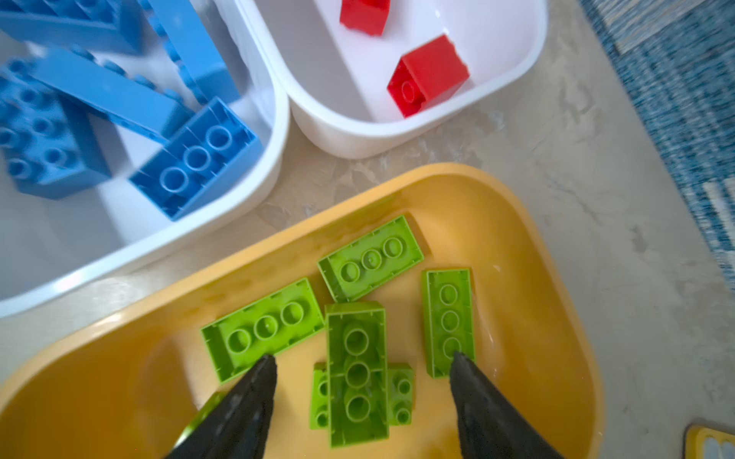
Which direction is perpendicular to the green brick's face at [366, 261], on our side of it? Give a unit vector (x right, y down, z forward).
(0.18, -0.04, -0.98)
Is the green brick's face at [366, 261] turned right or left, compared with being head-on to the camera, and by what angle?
Right by 10 degrees
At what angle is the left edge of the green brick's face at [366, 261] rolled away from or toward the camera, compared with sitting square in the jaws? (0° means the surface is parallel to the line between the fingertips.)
Toward the camera by 9 degrees
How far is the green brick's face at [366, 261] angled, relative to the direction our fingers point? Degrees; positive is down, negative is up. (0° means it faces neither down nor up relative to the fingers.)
-30
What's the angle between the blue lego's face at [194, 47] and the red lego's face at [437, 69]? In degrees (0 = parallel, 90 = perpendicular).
4 degrees
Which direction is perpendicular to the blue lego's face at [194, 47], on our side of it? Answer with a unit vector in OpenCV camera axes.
(0.18, -0.06, -0.98)
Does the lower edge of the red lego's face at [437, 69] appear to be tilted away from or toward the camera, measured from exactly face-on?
Toward the camera
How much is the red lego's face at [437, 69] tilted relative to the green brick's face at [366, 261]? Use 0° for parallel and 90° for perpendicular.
5 degrees
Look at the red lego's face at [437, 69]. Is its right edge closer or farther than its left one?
Farther
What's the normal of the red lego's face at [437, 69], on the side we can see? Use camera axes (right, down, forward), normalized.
(0.21, -0.12, -0.97)
